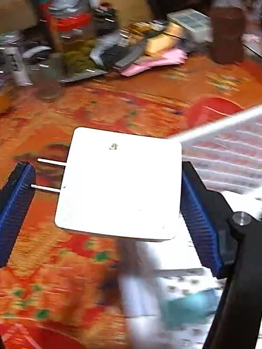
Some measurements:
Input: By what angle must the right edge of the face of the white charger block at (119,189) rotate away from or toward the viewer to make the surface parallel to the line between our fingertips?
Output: Turn it away from the viewer by 3 deg.
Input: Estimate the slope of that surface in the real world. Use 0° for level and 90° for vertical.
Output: 24 deg.
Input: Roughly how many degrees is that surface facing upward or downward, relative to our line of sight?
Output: Upward by 16 deg.
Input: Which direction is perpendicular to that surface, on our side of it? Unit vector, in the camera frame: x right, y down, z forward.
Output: [0.05, -0.33, -0.94]
